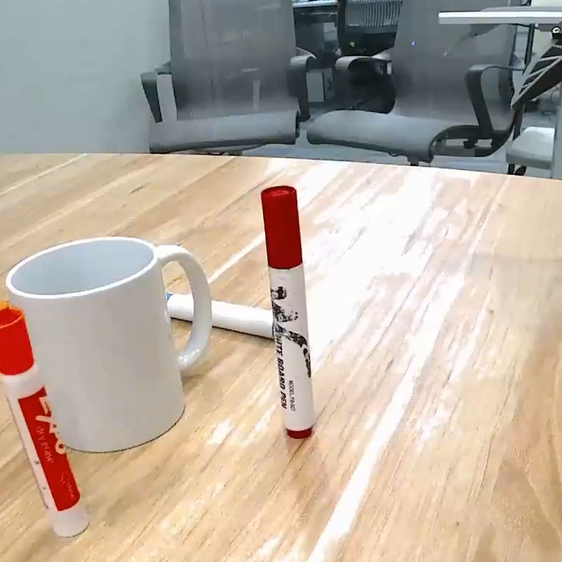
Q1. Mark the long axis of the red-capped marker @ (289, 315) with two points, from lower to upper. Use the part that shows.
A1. (301, 438) and (276, 186)

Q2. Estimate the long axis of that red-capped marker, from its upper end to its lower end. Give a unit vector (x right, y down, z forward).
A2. (0.10, 0.93, 0.36)

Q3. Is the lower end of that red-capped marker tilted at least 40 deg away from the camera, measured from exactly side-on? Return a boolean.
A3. False

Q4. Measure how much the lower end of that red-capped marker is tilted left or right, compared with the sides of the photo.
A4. 6 deg right

